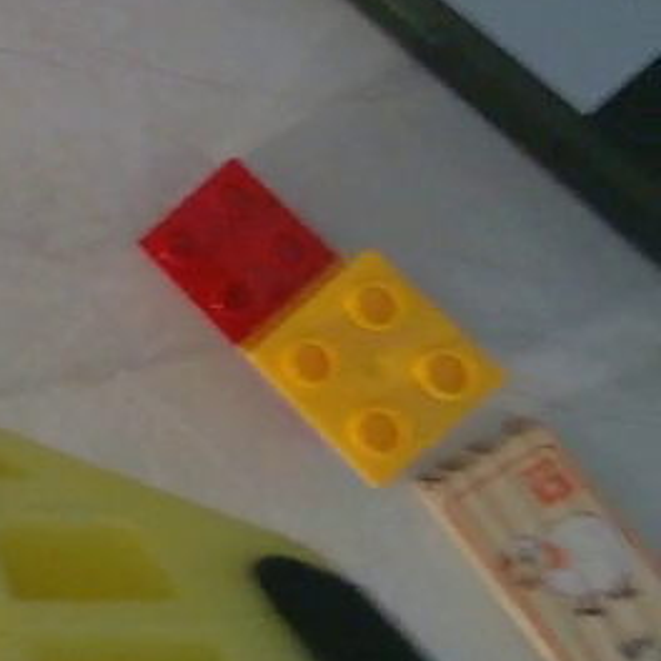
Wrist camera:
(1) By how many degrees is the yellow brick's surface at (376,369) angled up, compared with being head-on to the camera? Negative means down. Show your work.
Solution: Normal (right, down, forward): (0.14, 0.00, -0.99)
Result: -2
